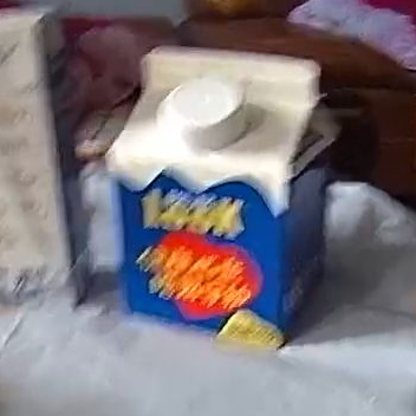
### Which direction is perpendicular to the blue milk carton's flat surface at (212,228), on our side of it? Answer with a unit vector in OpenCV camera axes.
x=-0.37, y=0.32, z=-0.87

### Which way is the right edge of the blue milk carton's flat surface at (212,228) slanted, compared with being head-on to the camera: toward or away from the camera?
toward

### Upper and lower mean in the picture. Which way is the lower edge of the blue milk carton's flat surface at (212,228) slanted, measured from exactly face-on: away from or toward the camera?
away

